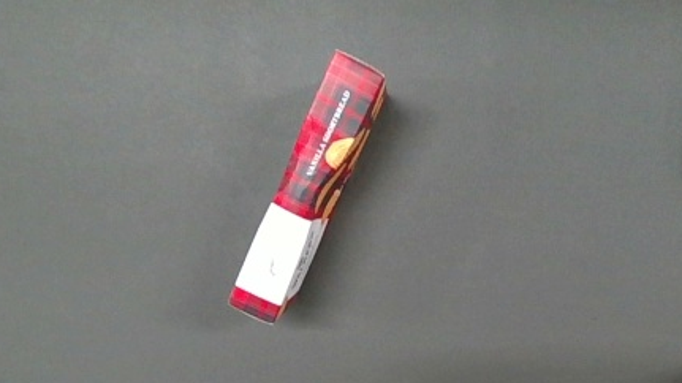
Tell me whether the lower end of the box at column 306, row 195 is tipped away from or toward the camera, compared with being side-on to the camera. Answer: away
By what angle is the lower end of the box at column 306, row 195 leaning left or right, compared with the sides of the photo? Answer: left by 23°
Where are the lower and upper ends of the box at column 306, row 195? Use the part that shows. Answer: column 254, row 316 and column 364, row 63
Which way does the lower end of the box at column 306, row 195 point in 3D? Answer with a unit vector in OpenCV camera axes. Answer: x=-0.43, y=0.90, z=0.12
